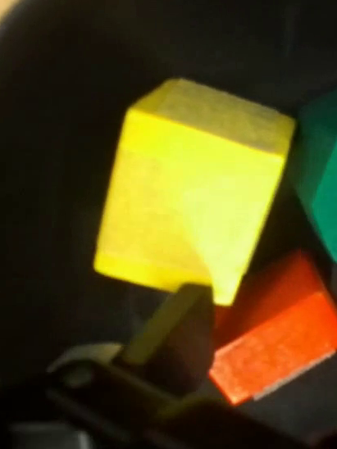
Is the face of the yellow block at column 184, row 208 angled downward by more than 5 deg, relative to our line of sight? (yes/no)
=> yes
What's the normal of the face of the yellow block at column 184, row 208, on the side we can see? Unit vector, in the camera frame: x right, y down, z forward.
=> [-0.06, 0.41, -0.91]
